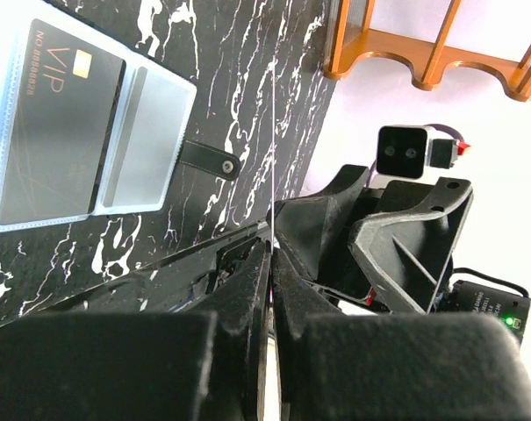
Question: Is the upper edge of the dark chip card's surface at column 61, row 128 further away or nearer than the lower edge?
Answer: Nearer.

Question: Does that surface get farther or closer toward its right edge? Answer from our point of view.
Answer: Farther.

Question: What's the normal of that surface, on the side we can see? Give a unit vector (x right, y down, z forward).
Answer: (0.91, 0.34, -0.26)

